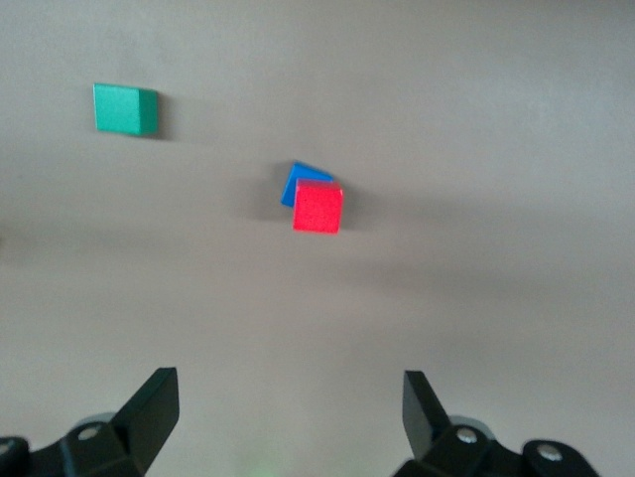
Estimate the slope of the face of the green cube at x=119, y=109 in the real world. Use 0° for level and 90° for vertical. 1°
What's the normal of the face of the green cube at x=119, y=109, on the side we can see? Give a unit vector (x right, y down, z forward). (0.03, 0.30, -0.95)
